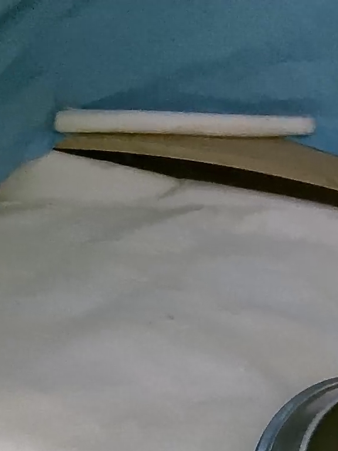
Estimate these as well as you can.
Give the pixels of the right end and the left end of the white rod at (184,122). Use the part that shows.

(313,133) and (54,127)

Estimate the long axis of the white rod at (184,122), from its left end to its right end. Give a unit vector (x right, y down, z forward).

(0.98, -0.02, 0.18)

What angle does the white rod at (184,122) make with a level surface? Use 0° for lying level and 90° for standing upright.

1 degree

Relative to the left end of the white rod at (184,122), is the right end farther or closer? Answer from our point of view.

farther

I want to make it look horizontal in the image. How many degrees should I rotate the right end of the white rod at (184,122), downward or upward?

turn it up by 1 degree

